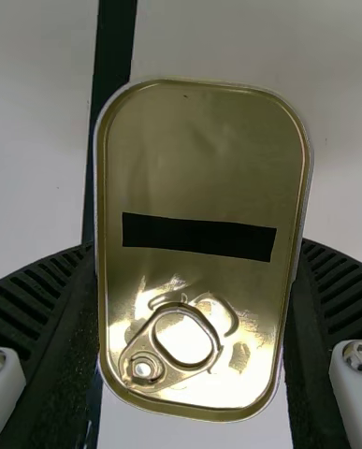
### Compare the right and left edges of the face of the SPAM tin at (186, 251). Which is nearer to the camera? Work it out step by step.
Normal (right, down, forward): x=-0.16, y=0.18, z=-0.97
Result: The right edge

